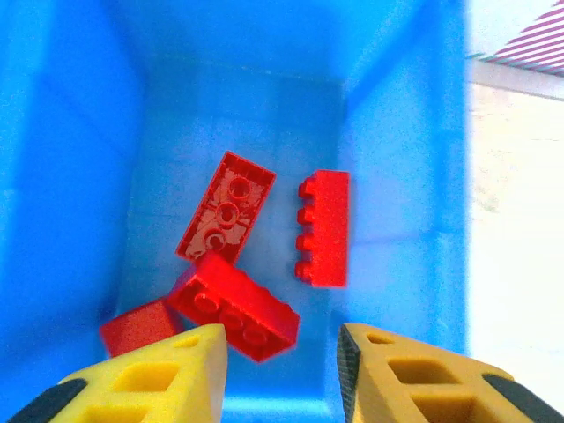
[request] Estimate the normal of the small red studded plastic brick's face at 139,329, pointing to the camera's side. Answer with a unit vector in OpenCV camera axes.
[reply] x=0.13, y=-0.16, z=-0.98
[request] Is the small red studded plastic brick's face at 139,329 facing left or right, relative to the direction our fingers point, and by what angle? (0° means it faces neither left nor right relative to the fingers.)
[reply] right by 10°
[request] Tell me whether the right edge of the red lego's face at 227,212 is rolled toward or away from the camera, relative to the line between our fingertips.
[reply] away
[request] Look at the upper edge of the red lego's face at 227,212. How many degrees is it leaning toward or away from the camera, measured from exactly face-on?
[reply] away by 8°
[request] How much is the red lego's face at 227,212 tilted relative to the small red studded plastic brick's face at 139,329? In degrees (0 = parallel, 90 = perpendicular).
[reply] 3°
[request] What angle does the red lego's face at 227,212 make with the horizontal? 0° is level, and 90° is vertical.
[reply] 0°
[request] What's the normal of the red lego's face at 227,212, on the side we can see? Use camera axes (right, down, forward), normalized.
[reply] x=0.18, y=-0.14, z=-0.97
